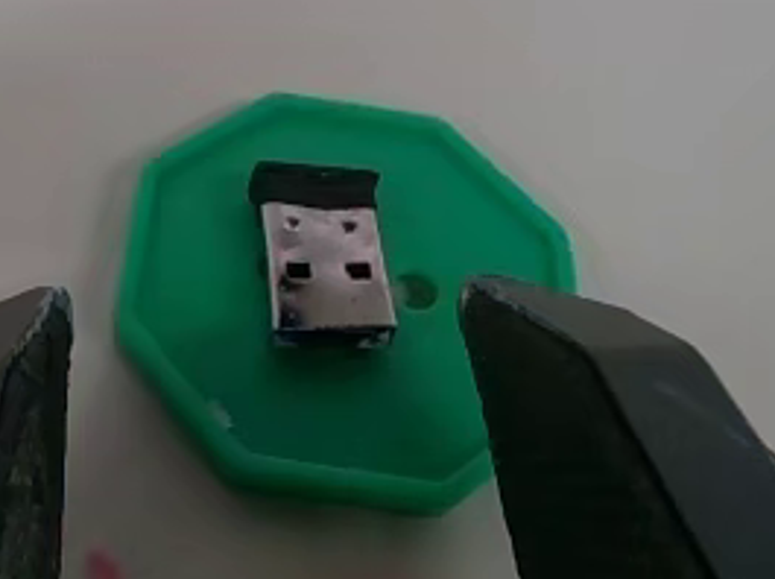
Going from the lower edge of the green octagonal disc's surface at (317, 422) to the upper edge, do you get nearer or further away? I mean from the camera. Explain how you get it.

Normal (right, down, forward): x=0.23, y=-0.57, z=-0.79
Result: further away

